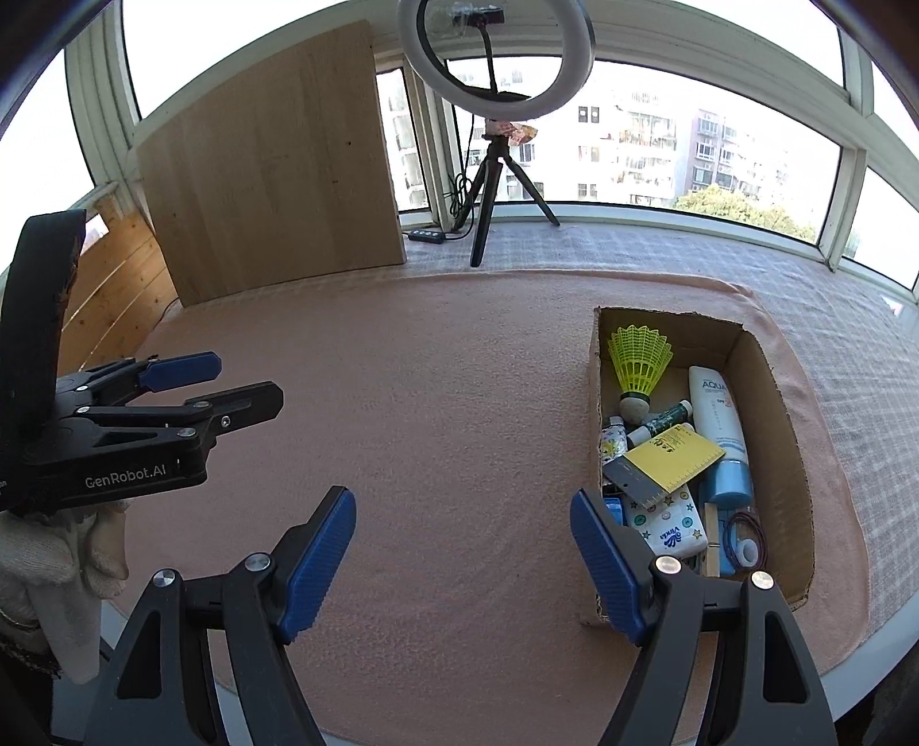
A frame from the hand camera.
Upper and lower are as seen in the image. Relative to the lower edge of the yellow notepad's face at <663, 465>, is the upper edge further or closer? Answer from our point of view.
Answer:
further
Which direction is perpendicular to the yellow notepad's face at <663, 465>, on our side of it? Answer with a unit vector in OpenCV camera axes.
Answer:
x=-0.14, y=-0.89, z=-0.43
